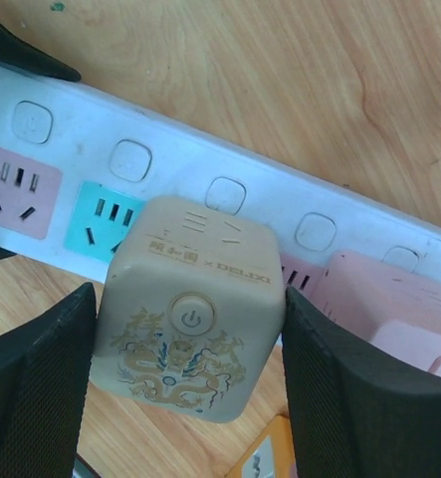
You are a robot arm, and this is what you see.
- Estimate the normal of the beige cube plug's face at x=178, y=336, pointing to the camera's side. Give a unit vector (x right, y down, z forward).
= [-0.03, 0.29, -0.96]
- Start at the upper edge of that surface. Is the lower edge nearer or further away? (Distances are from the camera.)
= further away
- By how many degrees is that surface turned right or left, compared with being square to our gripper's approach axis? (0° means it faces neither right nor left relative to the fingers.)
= left by 4°
